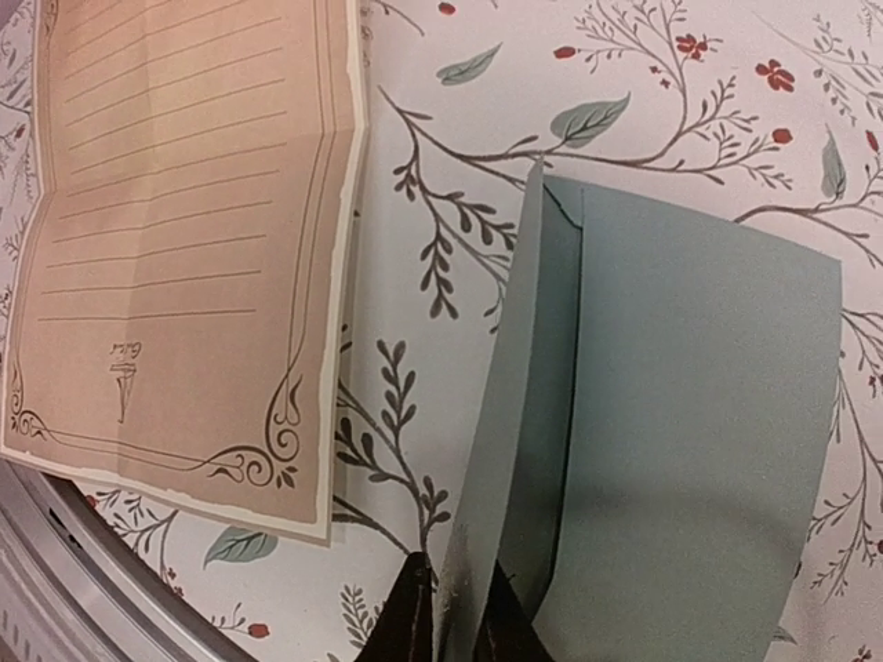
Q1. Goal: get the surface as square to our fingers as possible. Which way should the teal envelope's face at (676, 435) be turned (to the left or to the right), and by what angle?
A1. turn it to the right by 7 degrees

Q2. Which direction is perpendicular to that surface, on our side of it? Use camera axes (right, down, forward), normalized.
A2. [-0.11, -0.16, -0.98]

